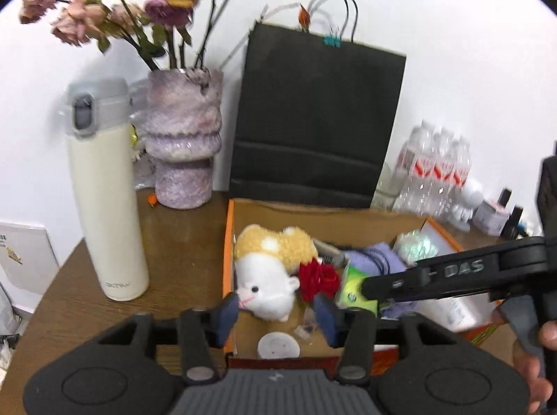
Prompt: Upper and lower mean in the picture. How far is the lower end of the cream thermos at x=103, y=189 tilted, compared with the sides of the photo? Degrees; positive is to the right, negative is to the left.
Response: 9

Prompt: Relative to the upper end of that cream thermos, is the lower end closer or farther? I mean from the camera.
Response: farther

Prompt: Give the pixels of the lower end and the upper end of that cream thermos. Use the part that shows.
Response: x=130, y=300 and x=97, y=76

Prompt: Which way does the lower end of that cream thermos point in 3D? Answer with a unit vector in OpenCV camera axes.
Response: x=-0.16, y=0.87, z=0.47

